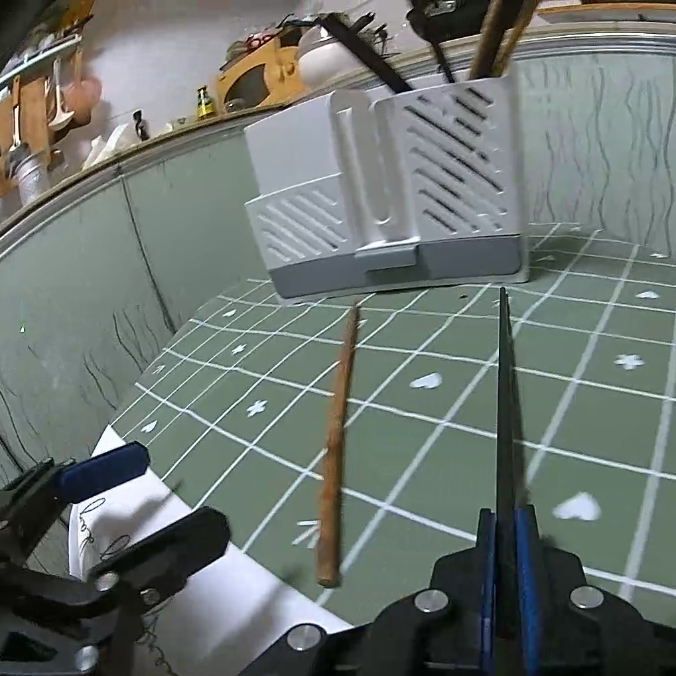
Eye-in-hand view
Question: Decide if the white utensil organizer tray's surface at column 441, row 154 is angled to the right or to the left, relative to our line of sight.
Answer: to the left

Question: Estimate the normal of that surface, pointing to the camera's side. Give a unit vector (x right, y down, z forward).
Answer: (-0.42, 0.52, -0.75)

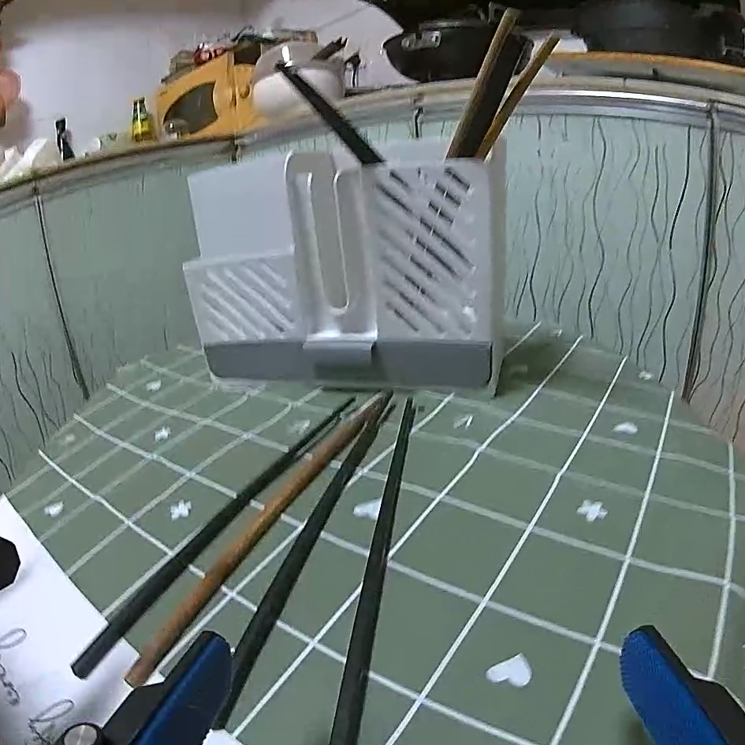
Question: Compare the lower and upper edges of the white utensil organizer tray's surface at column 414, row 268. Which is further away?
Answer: the lower edge

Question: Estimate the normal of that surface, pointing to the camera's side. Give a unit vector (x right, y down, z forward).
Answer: (-0.32, 0.40, -0.86)

